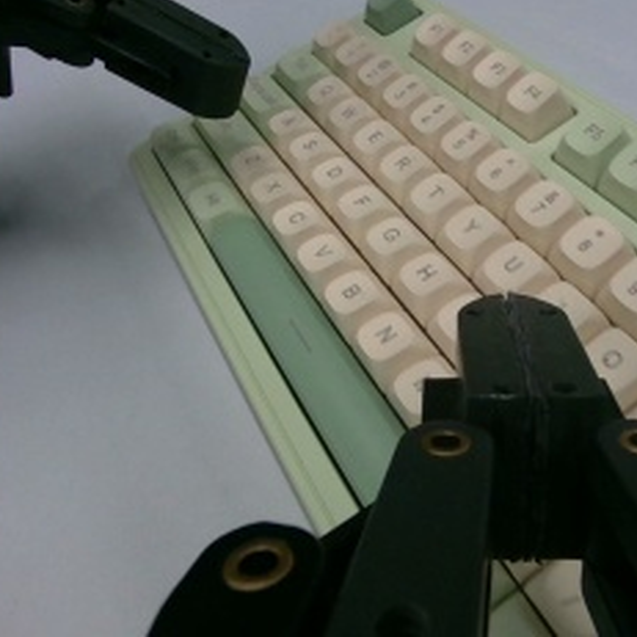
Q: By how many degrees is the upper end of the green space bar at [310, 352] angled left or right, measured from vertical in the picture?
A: 33° left.
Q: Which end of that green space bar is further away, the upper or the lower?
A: Upper.
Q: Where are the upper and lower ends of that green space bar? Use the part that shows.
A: [223, 216] and [395, 484]
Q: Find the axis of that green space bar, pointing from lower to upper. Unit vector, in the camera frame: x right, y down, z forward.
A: [-0.42, -0.63, 0.65]
